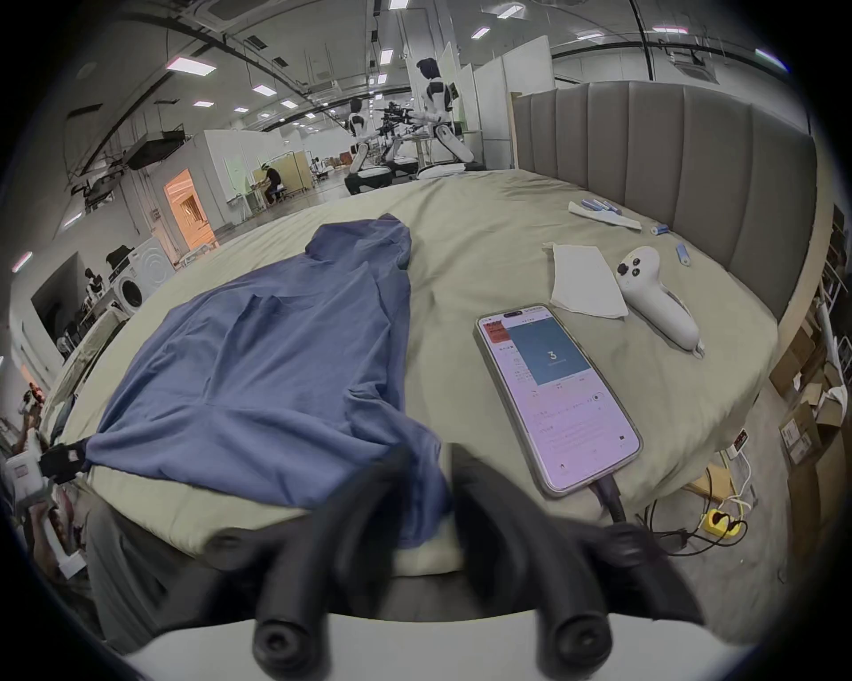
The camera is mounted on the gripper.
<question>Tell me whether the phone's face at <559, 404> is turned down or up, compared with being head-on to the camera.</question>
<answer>up</answer>
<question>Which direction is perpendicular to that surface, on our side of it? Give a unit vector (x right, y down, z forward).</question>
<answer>(-0.16, -0.71, -0.69)</answer>
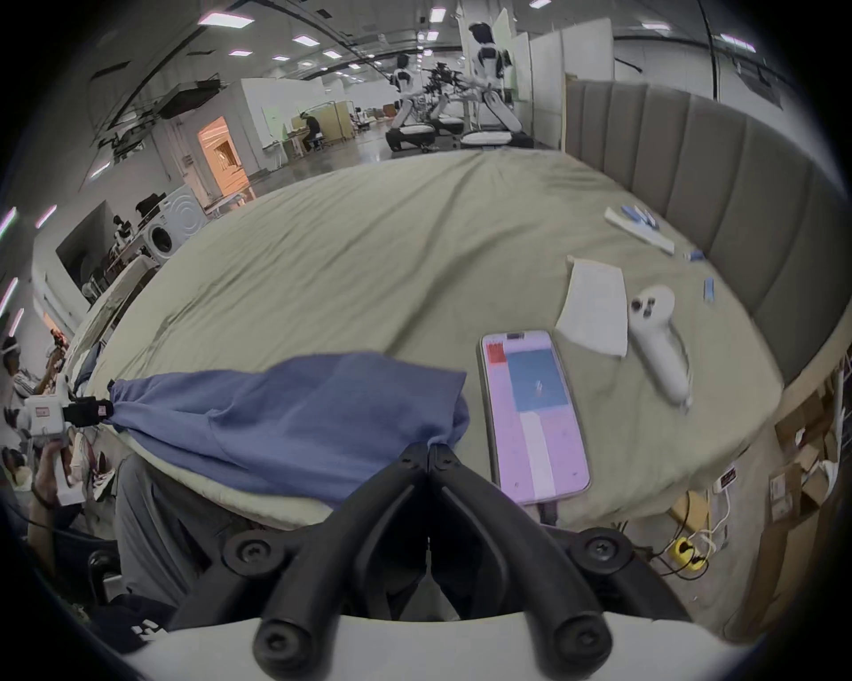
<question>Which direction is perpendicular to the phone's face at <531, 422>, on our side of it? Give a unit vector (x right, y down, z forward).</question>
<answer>(-0.14, -0.61, -0.78)</answer>
